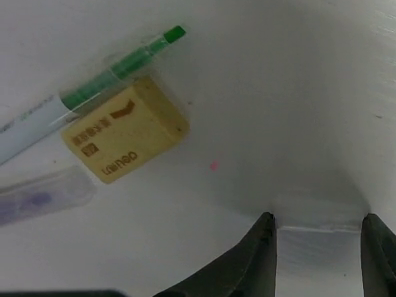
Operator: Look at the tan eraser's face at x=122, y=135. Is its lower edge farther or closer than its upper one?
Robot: farther
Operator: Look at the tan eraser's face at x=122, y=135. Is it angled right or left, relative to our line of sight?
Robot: left
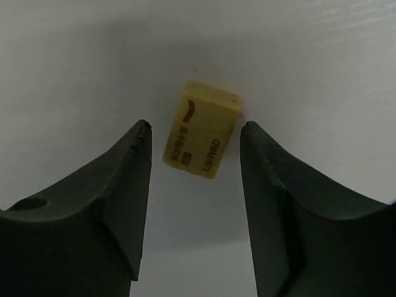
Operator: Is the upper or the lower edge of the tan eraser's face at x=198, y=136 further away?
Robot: lower
